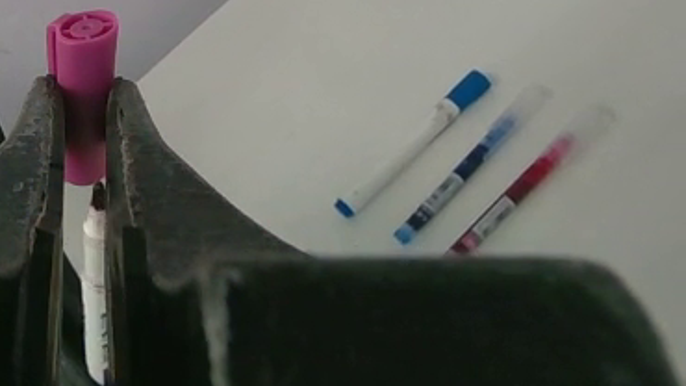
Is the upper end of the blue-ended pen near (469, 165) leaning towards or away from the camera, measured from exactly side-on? Away
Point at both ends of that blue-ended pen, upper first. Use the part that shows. (542, 85) and (399, 242)
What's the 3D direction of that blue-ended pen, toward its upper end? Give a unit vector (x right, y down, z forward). (0.66, -0.70, 0.28)
